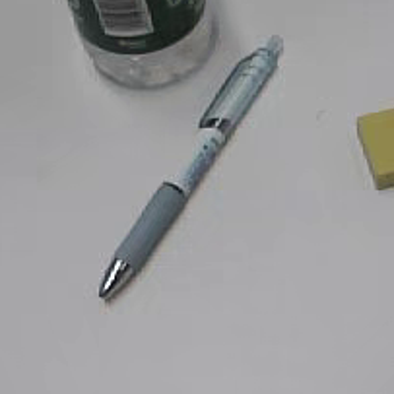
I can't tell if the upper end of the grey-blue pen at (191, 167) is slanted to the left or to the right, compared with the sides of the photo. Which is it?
To the right

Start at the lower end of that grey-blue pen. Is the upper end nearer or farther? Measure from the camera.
Farther

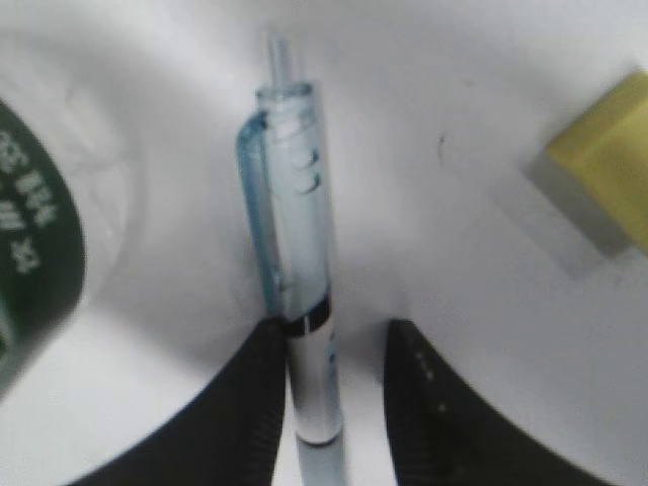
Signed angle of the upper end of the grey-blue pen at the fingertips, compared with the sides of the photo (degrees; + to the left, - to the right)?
8

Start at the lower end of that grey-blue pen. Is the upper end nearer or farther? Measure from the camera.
Nearer

